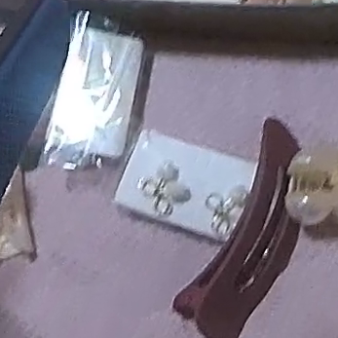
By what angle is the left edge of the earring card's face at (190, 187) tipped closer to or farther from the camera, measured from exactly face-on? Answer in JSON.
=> {"direction": "farther", "degrees": 11}
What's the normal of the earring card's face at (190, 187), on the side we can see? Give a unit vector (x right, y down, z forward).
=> (-0.22, -0.17, -0.96)
